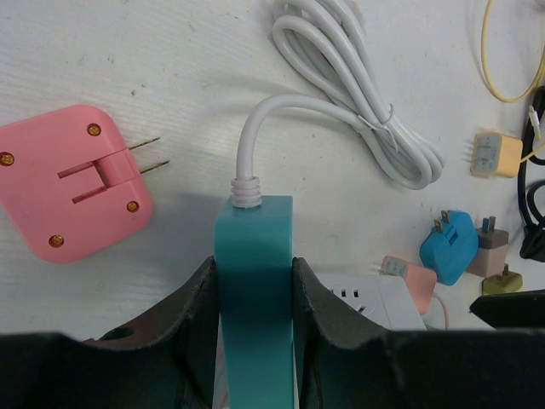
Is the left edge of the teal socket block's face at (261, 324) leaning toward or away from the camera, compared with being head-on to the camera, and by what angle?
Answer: Away by 5 degrees
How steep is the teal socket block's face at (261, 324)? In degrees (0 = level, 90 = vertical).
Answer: 34 degrees
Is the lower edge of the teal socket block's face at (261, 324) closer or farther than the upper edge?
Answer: Farther
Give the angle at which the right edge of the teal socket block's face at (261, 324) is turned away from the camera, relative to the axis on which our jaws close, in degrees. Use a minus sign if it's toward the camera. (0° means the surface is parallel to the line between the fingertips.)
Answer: -2
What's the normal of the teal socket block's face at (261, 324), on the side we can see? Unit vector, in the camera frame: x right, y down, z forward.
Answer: (-0.04, 0.32, -0.95)
